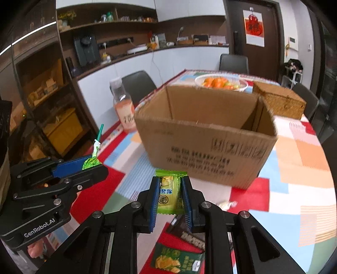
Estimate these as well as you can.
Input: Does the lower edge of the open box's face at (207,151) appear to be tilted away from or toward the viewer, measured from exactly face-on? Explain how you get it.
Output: Normal (right, down, forward): [-0.41, 0.66, -0.63]
Result: away
